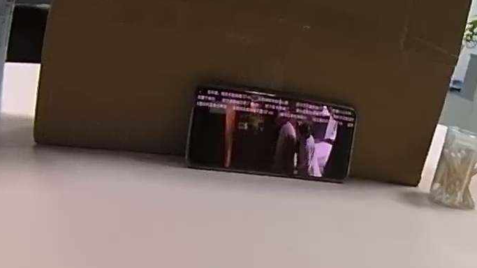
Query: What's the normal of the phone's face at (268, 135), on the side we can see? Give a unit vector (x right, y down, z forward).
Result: [0.20, 0.01, -0.98]
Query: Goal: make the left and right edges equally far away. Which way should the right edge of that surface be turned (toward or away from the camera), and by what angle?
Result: Turn it 15° toward the camera
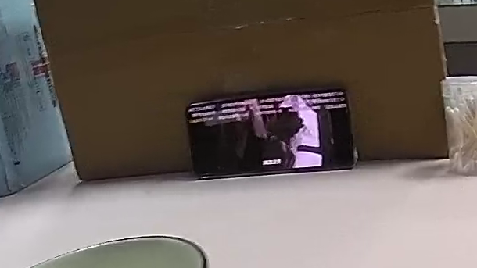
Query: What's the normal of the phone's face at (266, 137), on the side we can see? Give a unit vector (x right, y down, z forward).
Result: [-0.23, -0.01, -0.97]
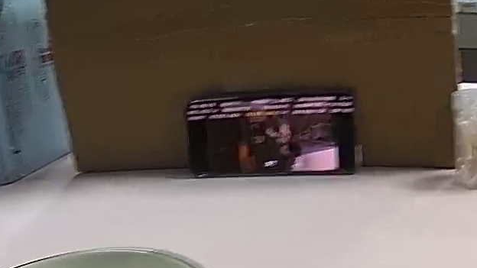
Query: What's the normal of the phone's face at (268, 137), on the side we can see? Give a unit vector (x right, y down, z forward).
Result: [-0.26, 0.00, -0.97]
